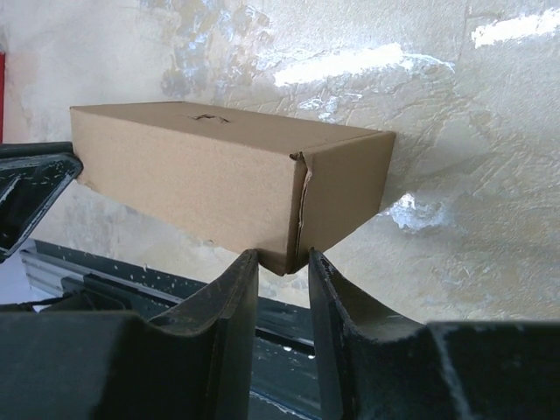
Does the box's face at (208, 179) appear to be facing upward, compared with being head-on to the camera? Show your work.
Normal (right, down, forward): x=-0.61, y=0.22, z=-0.76
Result: no

